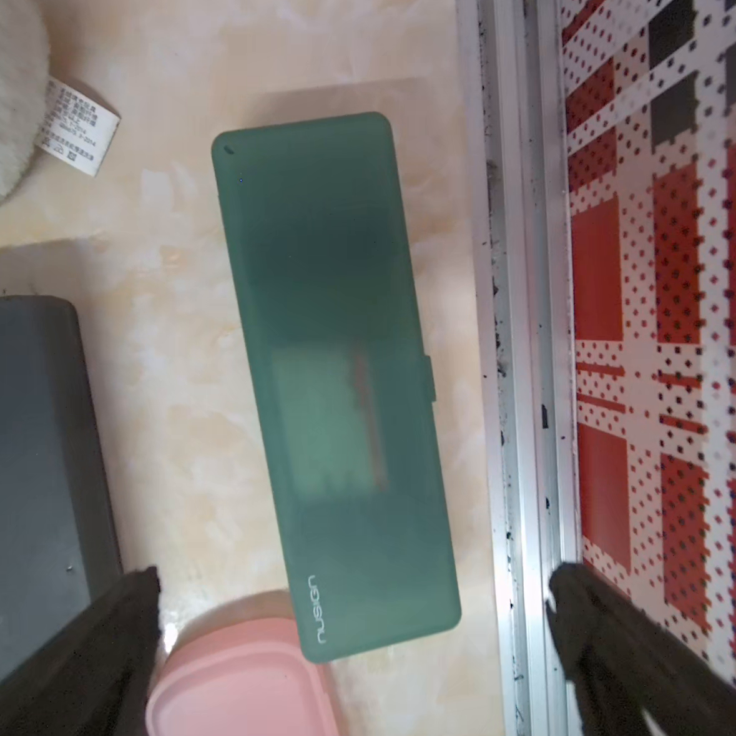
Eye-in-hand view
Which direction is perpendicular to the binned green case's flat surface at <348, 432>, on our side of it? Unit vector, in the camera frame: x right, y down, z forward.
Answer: x=0.13, y=0.07, z=-0.99
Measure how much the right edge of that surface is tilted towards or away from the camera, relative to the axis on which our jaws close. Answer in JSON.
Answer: {"direction": "away", "degrees": 5}
